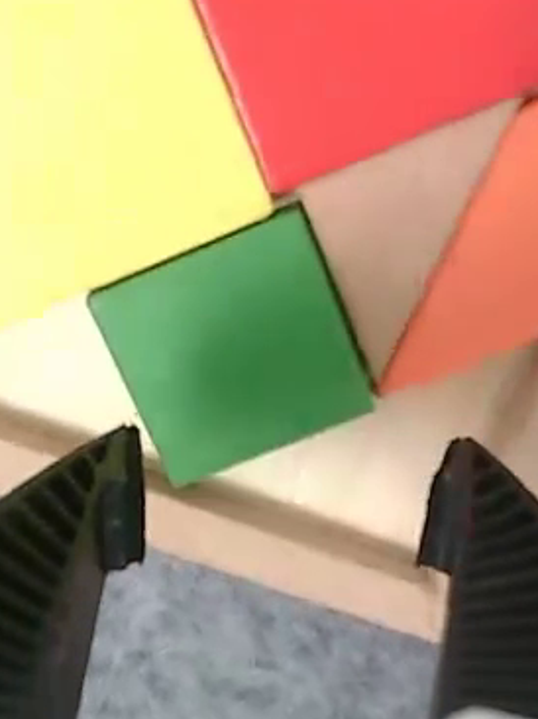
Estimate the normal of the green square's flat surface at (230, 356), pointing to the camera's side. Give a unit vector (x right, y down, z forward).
[0.06, 0.34, -0.94]
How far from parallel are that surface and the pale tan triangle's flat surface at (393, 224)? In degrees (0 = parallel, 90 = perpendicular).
1 degree
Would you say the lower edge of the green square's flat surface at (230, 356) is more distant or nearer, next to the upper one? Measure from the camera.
more distant
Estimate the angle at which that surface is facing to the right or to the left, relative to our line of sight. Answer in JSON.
{"direction": "right", "degrees": 1}
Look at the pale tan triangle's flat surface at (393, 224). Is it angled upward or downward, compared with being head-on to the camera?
down
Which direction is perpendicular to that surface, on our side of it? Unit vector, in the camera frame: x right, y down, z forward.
[0.05, 0.33, -0.94]
